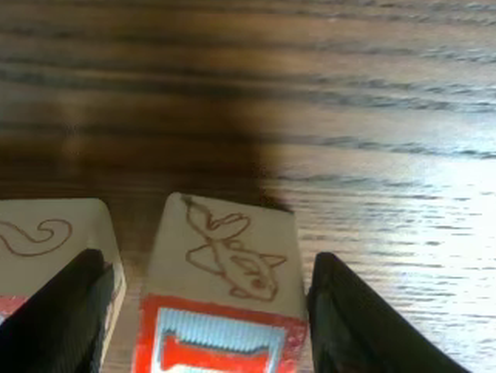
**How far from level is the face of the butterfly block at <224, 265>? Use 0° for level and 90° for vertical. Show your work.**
Normal (right, down, forward): (0.12, -0.84, -0.54)
Up: (-0.01, 0.53, -0.85)
Result: 89°

